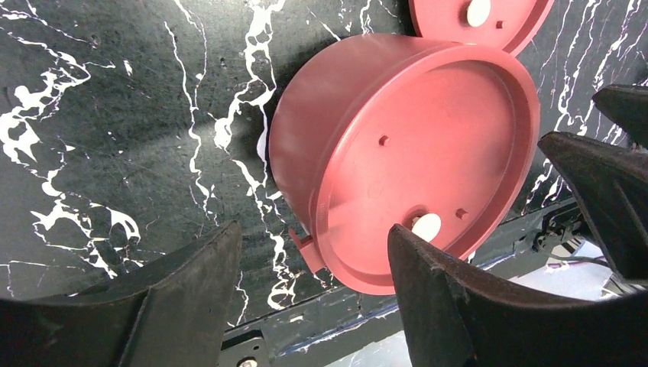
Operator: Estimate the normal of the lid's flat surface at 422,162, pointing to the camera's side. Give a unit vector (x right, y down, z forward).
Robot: x=0.41, y=0.45, z=-0.79
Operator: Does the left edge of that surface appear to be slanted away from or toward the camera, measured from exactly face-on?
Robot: Toward
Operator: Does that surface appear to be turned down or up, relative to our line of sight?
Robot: Down
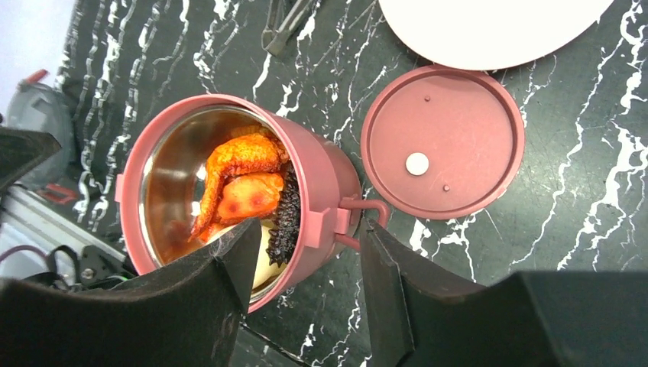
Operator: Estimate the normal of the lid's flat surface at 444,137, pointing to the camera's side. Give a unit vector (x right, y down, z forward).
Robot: x=-0.32, y=-0.03, z=-0.95
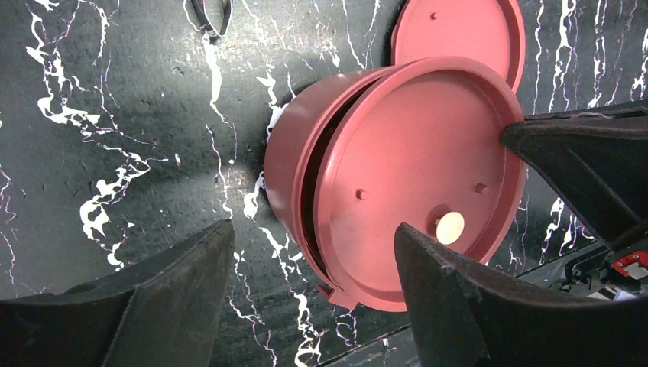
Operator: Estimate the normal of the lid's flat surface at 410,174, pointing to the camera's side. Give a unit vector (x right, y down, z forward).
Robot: x=0.41, y=0.27, z=-0.87
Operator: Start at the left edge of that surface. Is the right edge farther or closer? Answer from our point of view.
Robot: Farther
